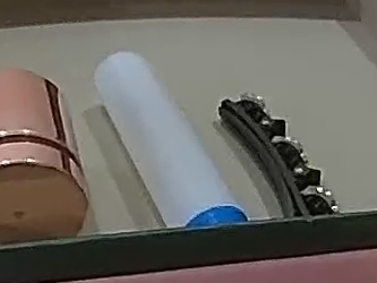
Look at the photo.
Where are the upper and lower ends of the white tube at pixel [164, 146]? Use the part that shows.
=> [108, 56] and [217, 238]
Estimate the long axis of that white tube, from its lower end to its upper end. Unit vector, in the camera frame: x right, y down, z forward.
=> (-0.38, -0.59, 0.71)
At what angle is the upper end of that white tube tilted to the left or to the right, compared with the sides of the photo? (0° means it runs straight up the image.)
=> 31 degrees left
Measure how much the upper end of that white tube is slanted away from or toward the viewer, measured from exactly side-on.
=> 47 degrees away
